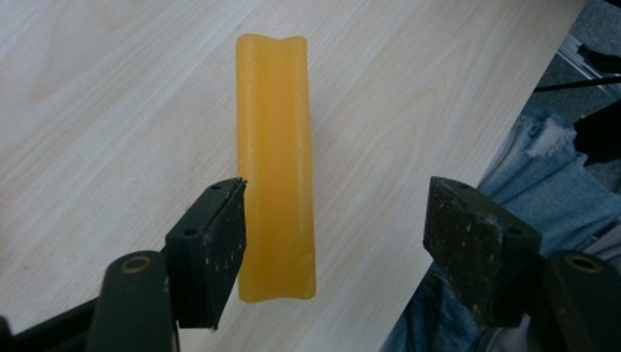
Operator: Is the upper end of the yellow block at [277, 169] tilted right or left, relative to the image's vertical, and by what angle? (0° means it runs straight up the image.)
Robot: Left by 4 degrees.
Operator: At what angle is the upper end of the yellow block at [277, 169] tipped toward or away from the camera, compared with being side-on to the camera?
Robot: Away by 2 degrees.
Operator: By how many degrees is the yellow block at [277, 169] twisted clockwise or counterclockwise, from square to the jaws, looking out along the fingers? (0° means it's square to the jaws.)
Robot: Counterclockwise by 4 degrees.
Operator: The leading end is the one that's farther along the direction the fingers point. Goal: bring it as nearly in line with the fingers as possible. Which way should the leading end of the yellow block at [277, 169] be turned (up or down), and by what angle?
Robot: Turn it down by 72 degrees.
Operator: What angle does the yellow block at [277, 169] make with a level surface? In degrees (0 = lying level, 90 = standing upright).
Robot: 8 degrees.
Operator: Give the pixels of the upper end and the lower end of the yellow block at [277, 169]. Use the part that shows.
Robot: [269, 36] and [285, 300]
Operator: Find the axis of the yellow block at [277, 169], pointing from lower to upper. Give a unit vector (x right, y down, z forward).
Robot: x=-0.06, y=-1.00, z=0.01
